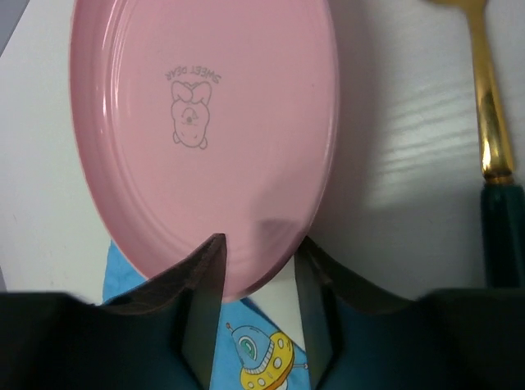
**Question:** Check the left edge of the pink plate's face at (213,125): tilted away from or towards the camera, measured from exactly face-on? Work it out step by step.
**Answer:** Normal (right, down, forward): x=-0.60, y=0.11, z=-0.79
Result: Away

